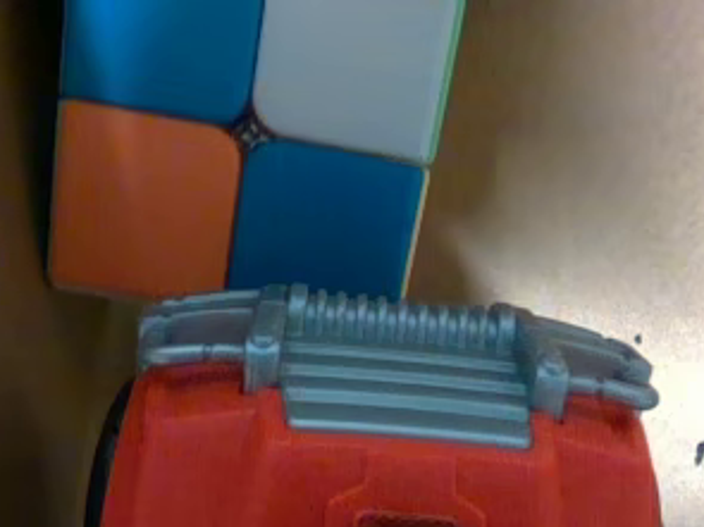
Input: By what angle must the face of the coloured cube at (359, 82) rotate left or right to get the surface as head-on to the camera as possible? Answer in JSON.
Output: {"turn": "left", "degrees": 1}
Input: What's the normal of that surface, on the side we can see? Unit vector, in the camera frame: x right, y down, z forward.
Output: (0.00, 0.11, -0.99)
